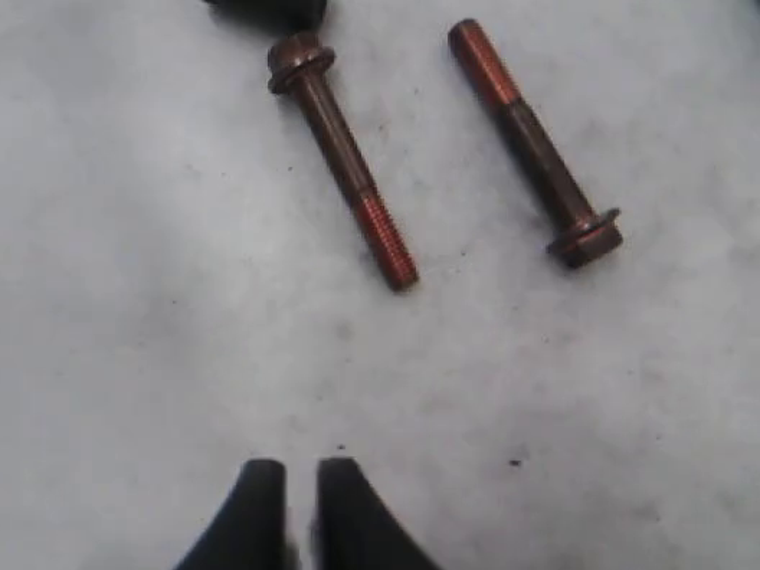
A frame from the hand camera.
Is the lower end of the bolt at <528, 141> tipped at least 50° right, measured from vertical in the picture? No.
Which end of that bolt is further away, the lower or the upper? The upper end.
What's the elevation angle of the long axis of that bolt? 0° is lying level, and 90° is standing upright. 4°.
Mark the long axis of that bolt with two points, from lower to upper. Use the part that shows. <597, 257> and <459, 22>
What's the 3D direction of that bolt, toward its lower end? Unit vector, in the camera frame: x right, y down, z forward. (0.48, 0.87, -0.10)
